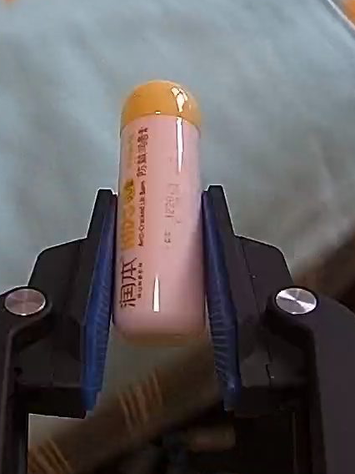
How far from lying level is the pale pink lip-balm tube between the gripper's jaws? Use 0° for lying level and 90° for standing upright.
2°.
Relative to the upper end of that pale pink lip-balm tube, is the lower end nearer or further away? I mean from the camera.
Nearer.
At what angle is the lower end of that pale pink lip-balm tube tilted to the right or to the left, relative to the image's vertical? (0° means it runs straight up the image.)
To the left by 2°.
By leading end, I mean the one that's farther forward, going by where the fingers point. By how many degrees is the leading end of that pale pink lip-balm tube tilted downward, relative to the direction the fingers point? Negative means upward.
-30
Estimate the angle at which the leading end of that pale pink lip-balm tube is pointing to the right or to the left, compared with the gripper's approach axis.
To the right by 2°.
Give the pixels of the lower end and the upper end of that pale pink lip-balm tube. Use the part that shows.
x=155, y=340 and x=164, y=81
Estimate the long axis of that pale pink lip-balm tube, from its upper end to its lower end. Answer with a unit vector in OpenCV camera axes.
[-0.01, 0.90, -0.45]
